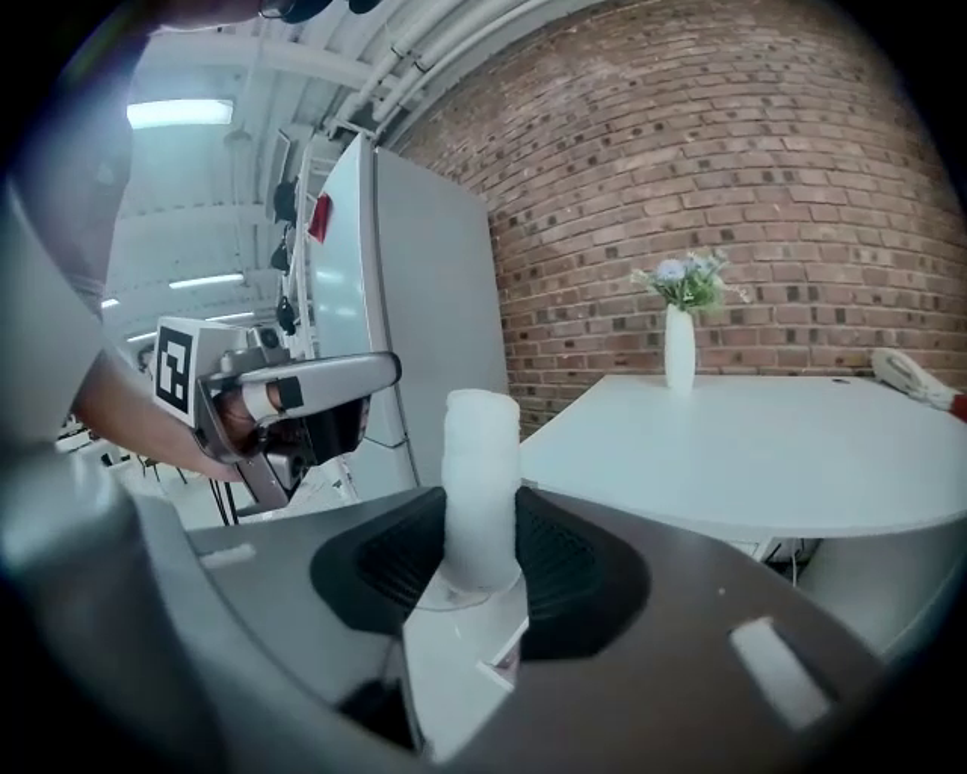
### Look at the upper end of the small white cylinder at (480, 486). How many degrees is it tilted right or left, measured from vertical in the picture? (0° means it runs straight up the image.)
1 degree right

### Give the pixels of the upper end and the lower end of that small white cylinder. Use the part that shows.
(483, 390) and (477, 591)

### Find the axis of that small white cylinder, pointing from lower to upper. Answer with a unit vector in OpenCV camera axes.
(0.02, -0.96, 0.27)

